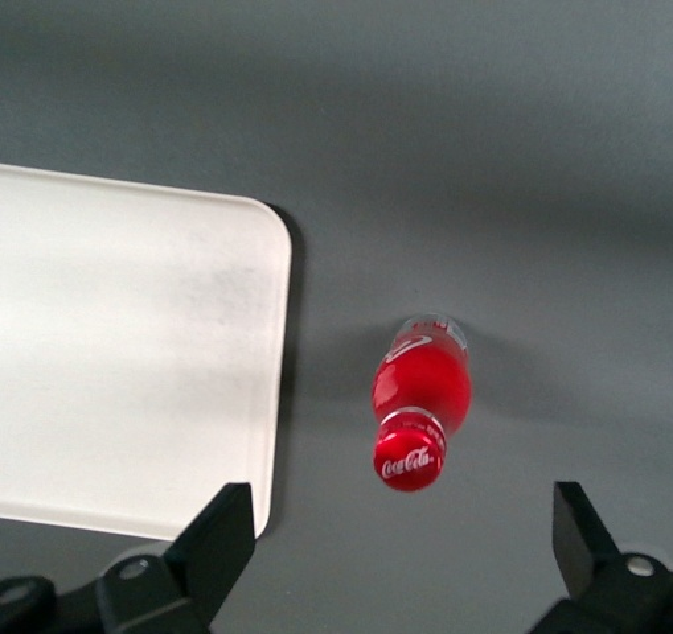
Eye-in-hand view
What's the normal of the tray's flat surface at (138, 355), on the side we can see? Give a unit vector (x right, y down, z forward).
x=-0.19, y=0.16, z=-0.97
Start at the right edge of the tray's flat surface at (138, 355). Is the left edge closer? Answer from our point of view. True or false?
false
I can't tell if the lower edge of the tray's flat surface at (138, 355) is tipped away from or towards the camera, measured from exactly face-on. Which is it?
away
